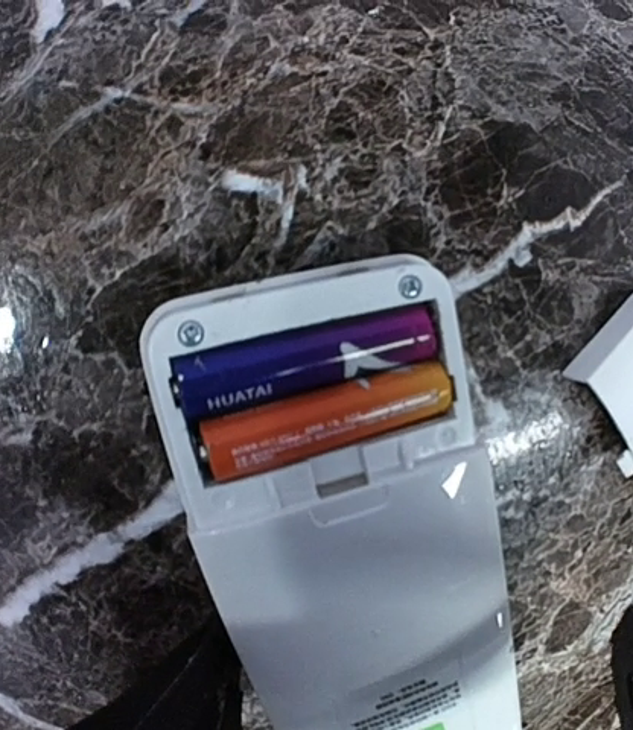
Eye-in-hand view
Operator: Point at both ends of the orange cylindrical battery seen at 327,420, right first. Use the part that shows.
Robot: 451,381 and 203,458
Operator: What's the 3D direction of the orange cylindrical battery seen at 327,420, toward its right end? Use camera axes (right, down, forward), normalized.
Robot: (0.95, -0.27, 0.16)
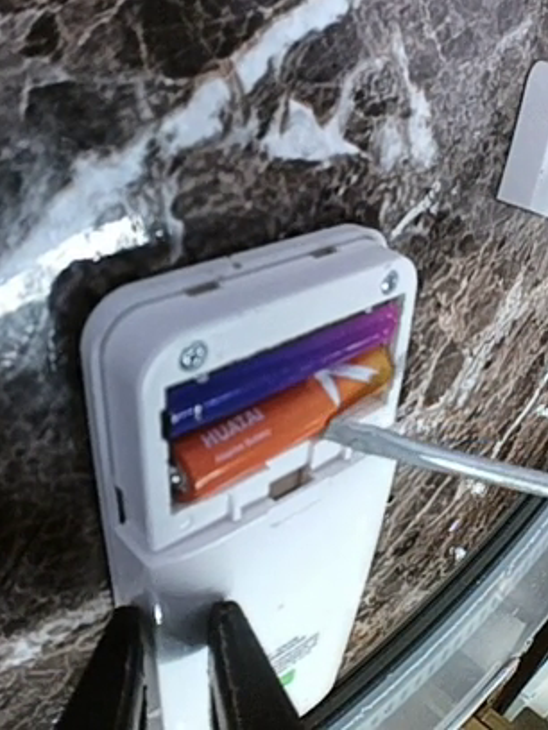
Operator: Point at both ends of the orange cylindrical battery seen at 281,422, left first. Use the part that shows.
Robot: 167,482 and 393,359
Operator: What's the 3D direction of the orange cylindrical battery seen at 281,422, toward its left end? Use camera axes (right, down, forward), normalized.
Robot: (-0.74, 0.35, -0.58)
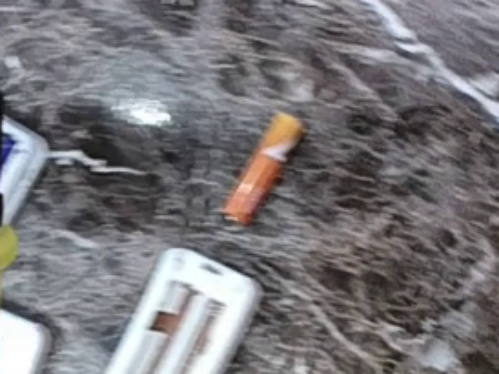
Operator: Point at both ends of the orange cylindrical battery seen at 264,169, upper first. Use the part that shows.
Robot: 292,116 and 233,220
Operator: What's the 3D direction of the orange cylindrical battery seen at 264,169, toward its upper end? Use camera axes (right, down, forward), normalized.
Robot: (0.51, -0.85, 0.08)
